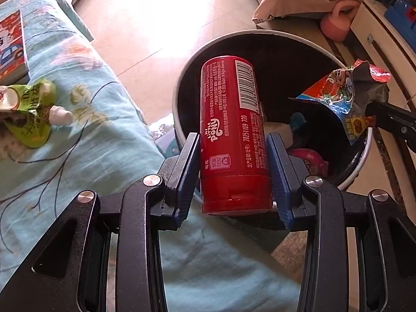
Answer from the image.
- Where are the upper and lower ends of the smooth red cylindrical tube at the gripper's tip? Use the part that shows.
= <224, 56> and <238, 215>
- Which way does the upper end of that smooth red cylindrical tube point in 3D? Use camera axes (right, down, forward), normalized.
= (-0.03, -0.95, 0.30)
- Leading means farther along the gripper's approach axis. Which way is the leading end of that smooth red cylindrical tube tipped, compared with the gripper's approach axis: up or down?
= Up
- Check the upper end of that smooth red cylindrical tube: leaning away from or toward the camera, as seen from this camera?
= Away
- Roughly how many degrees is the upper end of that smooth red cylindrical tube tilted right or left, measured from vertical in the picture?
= Left by 5 deg
